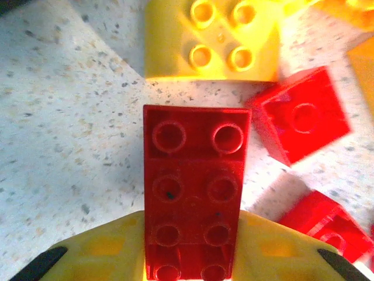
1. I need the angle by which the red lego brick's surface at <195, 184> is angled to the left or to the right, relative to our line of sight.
right by 6°
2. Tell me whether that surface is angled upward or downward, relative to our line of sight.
down
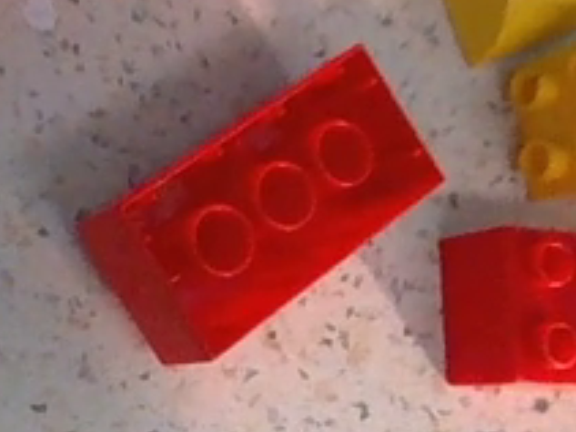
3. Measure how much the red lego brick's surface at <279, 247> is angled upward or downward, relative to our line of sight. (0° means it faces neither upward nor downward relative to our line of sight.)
up by 18°
